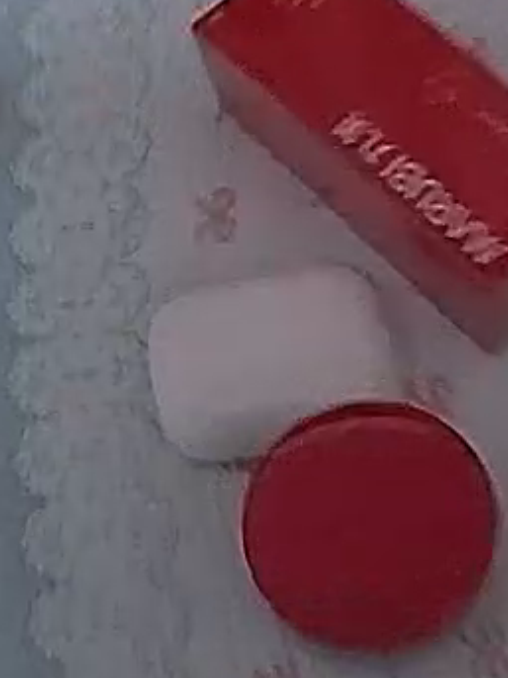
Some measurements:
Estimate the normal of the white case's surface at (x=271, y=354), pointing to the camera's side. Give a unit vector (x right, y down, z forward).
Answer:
x=-0.16, y=-0.41, z=-0.90
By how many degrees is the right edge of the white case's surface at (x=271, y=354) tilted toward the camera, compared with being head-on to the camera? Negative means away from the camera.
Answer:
9
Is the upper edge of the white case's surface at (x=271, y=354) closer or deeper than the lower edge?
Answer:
deeper
